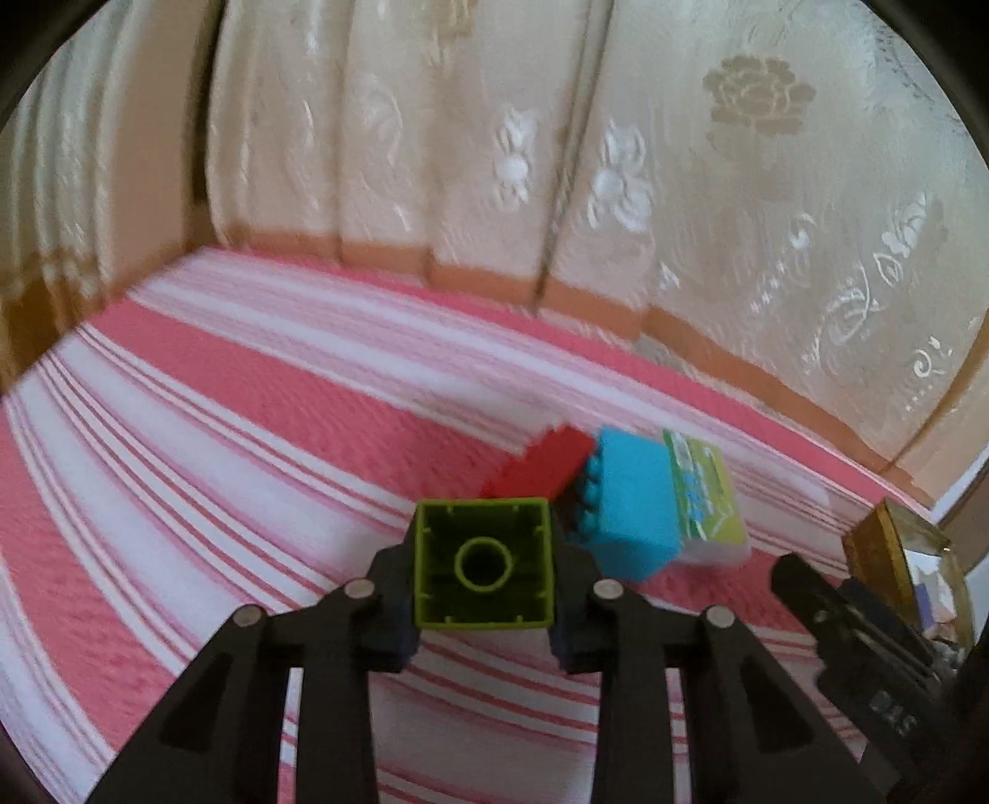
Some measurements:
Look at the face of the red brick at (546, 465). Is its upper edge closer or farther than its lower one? Farther.
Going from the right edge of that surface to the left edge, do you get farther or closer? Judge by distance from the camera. Closer.
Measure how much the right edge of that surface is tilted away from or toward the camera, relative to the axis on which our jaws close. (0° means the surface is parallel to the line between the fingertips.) 11° away.
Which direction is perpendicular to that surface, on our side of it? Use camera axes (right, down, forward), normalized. [0.23, -0.78, -0.59]
